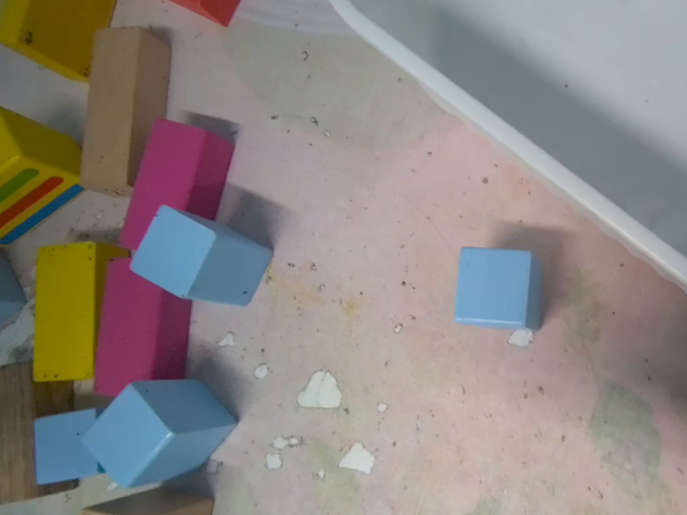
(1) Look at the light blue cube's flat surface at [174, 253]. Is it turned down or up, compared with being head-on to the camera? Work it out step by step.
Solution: Normal (right, down, forward): x=-0.54, y=-0.21, z=-0.82
Result: up
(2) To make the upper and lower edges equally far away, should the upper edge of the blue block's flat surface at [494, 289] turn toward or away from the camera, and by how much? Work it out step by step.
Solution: Normal (right, down, forward): x=-0.53, y=-0.22, z=-0.82
Result: turn it 10° toward the camera
